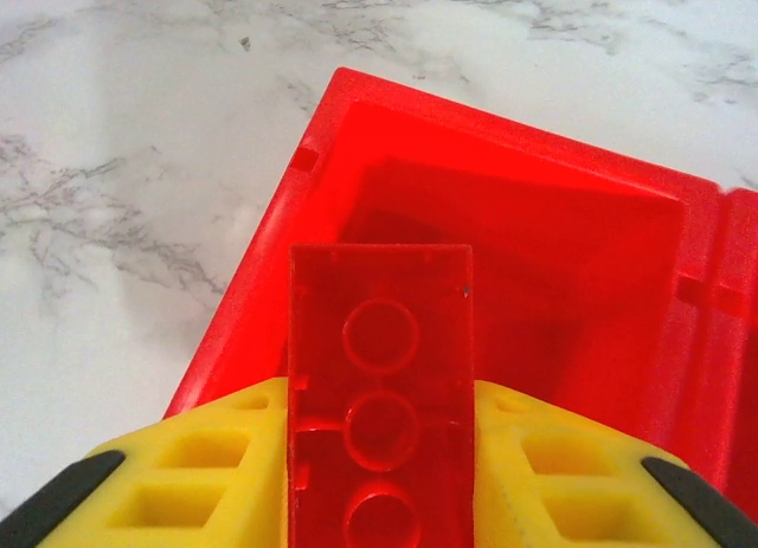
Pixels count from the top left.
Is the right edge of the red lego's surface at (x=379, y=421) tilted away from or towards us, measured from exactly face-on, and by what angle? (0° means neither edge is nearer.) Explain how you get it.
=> Normal (right, down, forward): [0.07, -0.07, -1.00]
Result: Away from us by 4°
